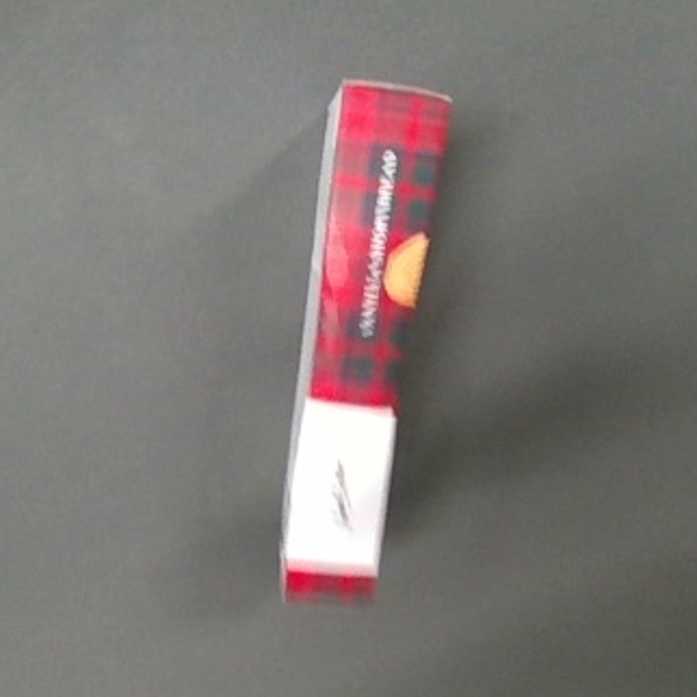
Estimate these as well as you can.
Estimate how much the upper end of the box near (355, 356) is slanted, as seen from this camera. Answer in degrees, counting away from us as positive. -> -10
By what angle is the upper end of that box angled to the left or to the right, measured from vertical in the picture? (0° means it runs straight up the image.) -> right by 7°
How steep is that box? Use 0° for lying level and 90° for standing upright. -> 1°
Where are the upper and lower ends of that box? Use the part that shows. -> (387, 84) and (327, 603)
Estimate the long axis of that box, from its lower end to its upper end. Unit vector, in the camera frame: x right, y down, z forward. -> (0.11, -0.98, -0.15)
